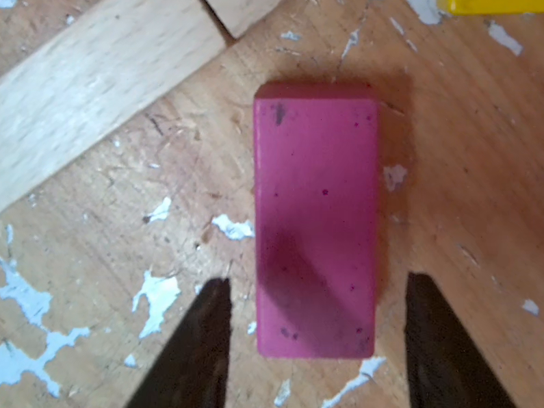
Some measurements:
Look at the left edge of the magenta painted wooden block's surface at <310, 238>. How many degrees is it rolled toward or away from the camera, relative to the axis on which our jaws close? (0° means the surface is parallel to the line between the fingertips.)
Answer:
4° toward
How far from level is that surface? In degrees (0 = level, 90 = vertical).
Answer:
6°
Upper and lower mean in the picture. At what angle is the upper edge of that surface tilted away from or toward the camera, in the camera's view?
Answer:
28° toward
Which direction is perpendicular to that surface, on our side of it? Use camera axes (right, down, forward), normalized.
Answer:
[-0.03, 0.41, -0.91]
